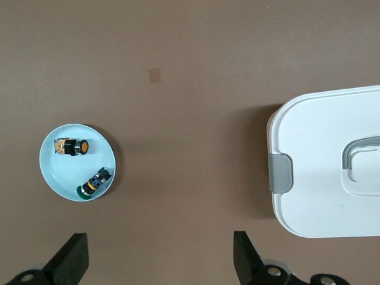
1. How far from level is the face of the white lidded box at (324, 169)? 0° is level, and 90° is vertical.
0 degrees.
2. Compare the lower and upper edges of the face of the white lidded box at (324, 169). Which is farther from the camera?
Lower.
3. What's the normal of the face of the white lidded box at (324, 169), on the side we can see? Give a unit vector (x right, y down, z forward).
(-0.05, 0.16, -0.99)
